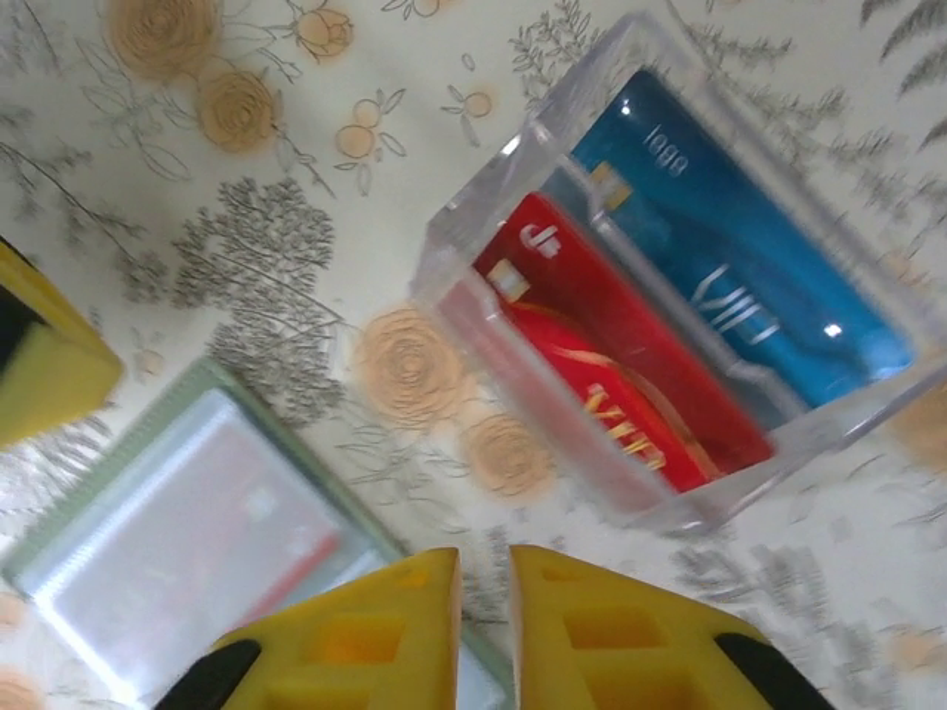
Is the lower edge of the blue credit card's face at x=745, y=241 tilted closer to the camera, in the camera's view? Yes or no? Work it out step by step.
Normal (right, down, forward): [-0.56, 0.44, -0.70]
Result: No
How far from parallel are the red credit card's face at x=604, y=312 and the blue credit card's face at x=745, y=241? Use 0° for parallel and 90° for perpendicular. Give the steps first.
Normal (right, down, forward): [-0.59, 0.48, -0.65]
Other normal: [-0.56, 0.44, -0.70]
Result: 4 degrees
